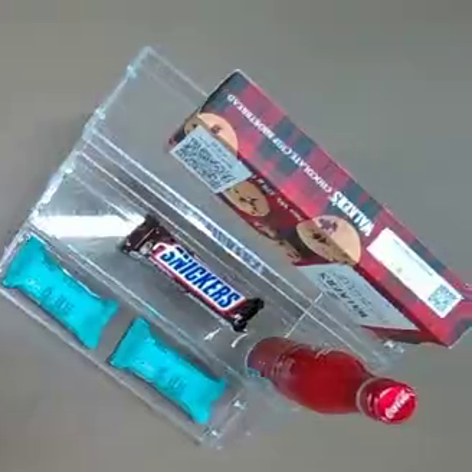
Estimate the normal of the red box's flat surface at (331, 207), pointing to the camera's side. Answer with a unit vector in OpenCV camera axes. x=0.36, y=-0.08, z=-0.93
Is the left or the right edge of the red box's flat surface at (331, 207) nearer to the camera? left
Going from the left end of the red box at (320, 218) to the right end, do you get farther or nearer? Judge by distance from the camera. farther
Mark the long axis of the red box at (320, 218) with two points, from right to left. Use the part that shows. (450, 345) and (203, 102)
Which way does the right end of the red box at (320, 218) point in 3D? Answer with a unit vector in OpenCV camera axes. x=0.68, y=0.70, z=0.22
